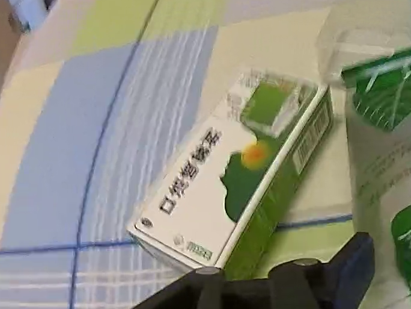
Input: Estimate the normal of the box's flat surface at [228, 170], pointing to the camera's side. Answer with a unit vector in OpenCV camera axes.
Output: (-0.32, -0.58, -0.75)
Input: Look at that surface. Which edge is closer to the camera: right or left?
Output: the right edge
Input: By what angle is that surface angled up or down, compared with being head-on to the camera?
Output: 35° up
